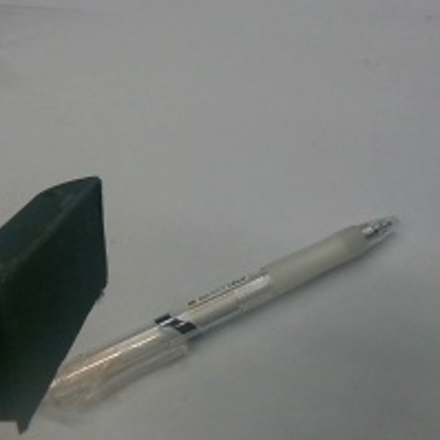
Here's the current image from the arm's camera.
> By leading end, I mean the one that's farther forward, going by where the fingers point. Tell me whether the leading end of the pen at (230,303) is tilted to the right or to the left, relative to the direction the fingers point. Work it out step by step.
Ends: right (395,217); left (47,397)
Axis, left to right (right, down, forward): x=0.90, y=-0.44, z=0.07
Fingers: x=0.04, y=-0.40, z=0.92
Result: Right.
